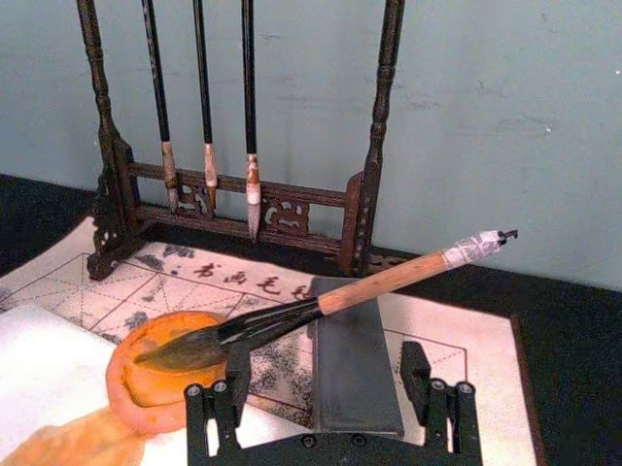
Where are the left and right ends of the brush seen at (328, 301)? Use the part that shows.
(137, 368) and (518, 234)

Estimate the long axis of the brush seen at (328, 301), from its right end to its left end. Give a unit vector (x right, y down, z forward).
x=-0.91, y=0.36, z=0.20

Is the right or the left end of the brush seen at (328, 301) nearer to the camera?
right

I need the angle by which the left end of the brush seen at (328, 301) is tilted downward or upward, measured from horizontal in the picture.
down by 20°

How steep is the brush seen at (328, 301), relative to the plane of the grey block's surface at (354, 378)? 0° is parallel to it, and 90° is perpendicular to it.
25°

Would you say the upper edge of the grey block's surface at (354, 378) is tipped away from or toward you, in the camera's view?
away

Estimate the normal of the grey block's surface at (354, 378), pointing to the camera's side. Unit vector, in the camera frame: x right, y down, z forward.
x=0.00, y=-0.88, z=-0.47

